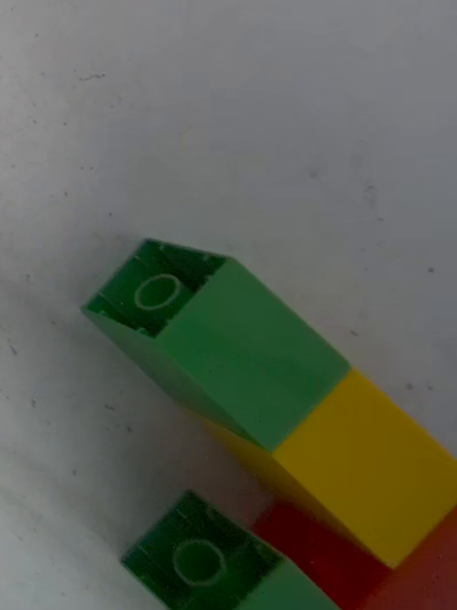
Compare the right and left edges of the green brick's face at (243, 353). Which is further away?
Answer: The right edge
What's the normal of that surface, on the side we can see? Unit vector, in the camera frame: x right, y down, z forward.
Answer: [0.62, 0.16, -0.77]
